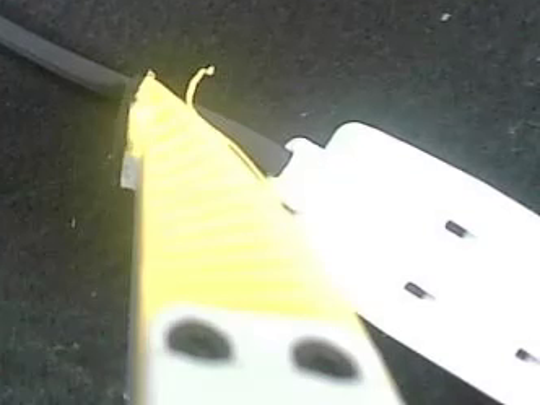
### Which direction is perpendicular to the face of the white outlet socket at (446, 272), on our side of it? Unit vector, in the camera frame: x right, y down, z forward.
(0.25, 0.29, -0.92)

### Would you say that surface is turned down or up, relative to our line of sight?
down

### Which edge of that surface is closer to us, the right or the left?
left

